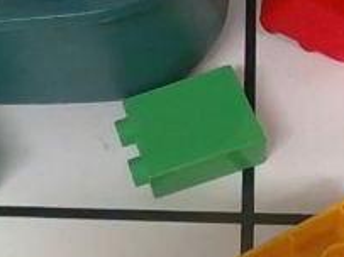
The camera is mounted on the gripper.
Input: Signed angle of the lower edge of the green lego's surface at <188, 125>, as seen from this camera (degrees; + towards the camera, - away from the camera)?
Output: 29
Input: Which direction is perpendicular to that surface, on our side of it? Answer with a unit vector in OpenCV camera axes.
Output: x=-0.12, y=-0.49, z=-0.87
